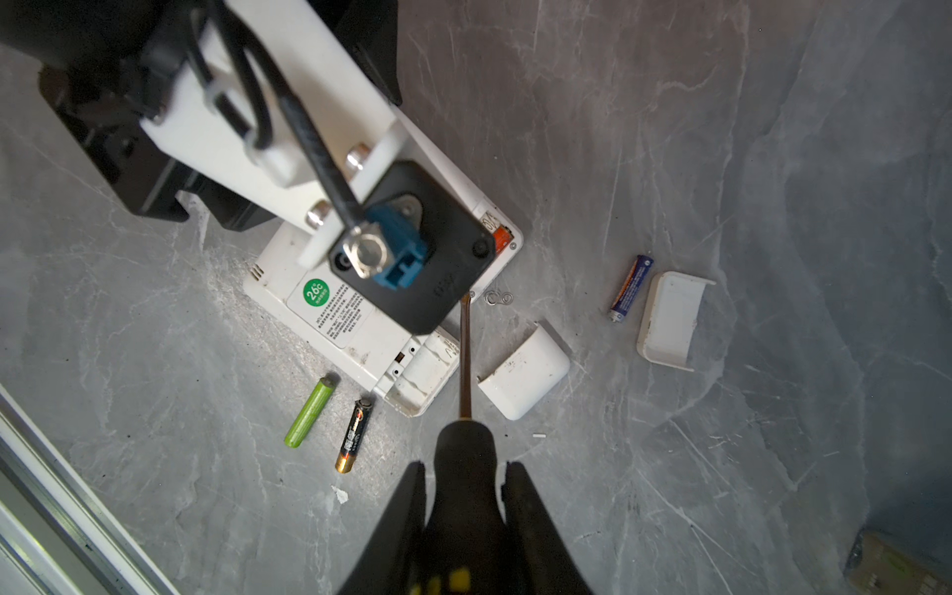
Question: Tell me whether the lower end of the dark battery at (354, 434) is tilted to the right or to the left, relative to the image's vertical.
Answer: left

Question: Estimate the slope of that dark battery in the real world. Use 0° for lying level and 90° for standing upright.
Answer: 0°

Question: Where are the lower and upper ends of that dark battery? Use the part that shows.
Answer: (341, 473) and (366, 398)

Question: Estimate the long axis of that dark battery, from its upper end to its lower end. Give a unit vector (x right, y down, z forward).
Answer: [-0.34, 0.94, 0.06]

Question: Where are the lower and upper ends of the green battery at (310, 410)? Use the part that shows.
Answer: (288, 446) and (330, 378)

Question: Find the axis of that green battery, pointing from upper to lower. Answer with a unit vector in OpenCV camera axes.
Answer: [-0.56, 0.83, 0.04]

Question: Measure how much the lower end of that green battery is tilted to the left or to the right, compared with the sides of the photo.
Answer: 32° left

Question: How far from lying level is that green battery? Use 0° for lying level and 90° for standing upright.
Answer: 0°

